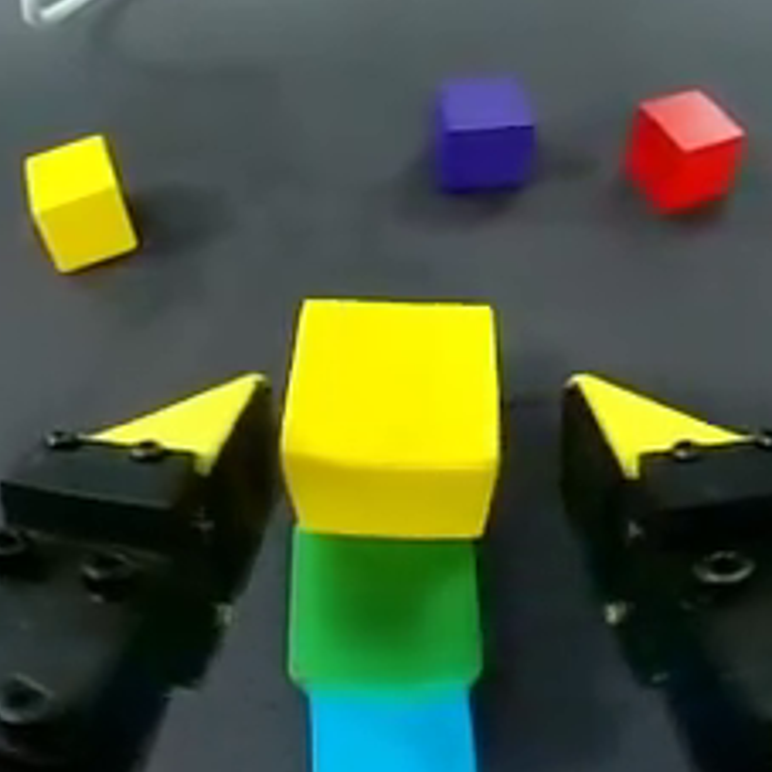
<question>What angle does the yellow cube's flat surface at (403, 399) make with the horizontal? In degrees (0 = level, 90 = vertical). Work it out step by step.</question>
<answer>Normal (right, down, forward): (-0.01, -0.52, -0.85)
Up: (-0.02, -0.52, -0.85)
Result: 0 degrees</answer>
